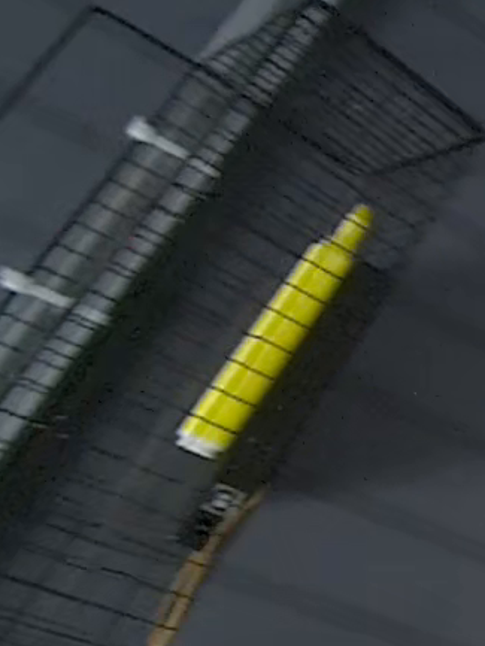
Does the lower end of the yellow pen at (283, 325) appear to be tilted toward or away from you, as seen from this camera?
toward me
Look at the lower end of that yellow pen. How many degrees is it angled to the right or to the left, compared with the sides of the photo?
36° to the left
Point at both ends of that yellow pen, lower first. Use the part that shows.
(191, 453) and (368, 205)
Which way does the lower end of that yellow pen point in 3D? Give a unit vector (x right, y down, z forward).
(-0.51, 0.84, -0.18)
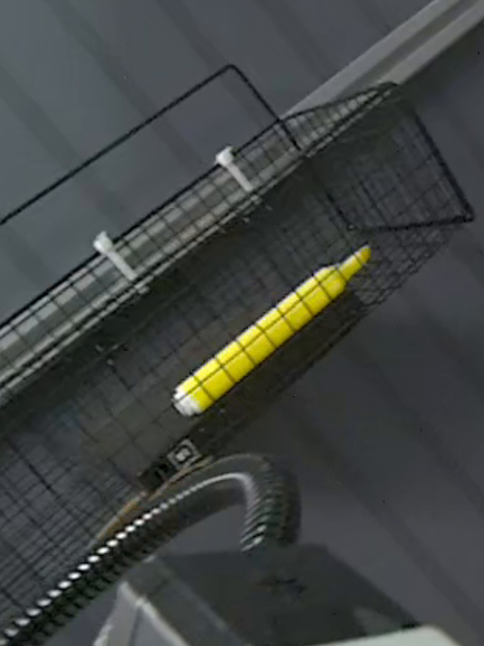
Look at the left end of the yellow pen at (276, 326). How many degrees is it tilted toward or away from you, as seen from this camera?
18° toward me
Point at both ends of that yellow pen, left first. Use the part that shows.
(177, 408) and (371, 249)
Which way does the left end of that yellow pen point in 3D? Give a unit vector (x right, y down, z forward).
(-0.75, 0.60, -0.28)
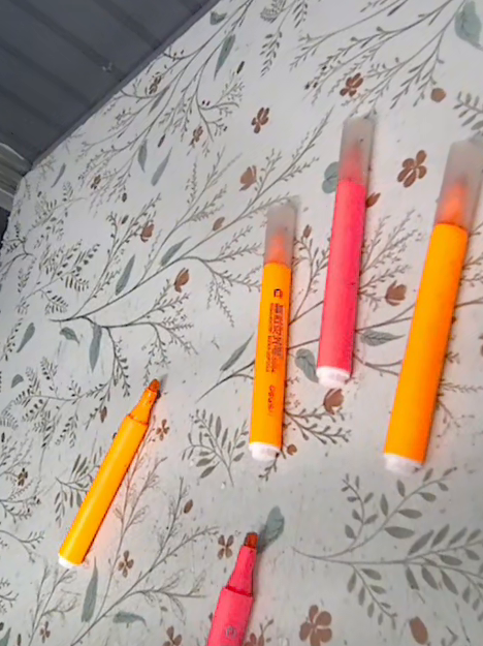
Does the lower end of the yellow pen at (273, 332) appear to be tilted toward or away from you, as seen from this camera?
toward me
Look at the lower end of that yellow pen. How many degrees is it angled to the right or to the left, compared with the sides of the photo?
4° to the left
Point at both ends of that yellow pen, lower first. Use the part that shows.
(264, 462) and (282, 200)
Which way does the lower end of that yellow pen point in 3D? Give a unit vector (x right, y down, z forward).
(-0.08, 0.89, -0.45)
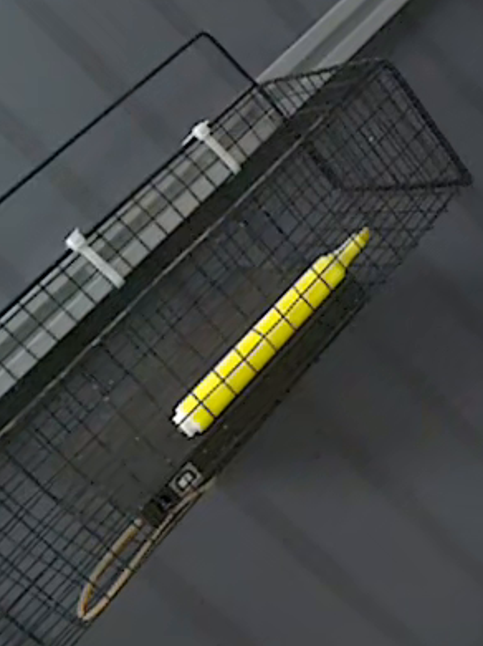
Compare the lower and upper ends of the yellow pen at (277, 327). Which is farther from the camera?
the upper end
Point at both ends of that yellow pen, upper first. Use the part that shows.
(366, 231) and (181, 431)
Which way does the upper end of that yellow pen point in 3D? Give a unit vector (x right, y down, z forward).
(0.67, -0.70, 0.27)
